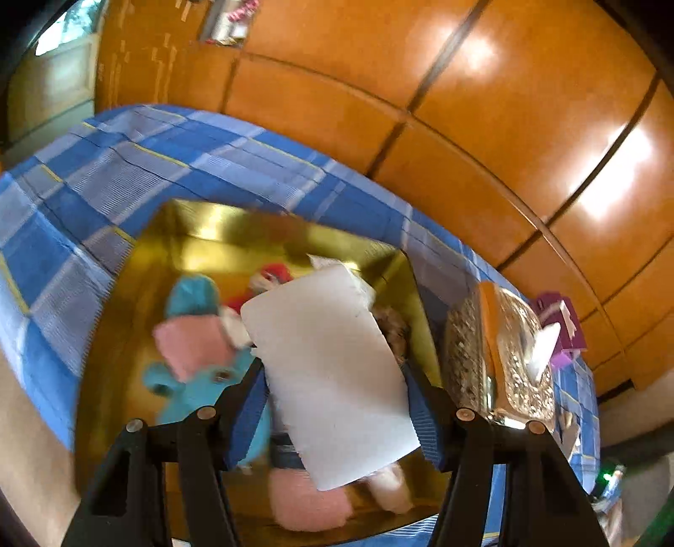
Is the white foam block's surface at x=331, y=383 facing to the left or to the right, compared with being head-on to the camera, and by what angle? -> 0°
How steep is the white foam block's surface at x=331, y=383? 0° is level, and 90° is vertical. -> 25°
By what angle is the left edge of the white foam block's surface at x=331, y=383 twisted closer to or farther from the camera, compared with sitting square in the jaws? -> 0°
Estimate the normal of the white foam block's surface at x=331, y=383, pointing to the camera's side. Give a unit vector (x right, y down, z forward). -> [0.02, -0.44, -0.90]
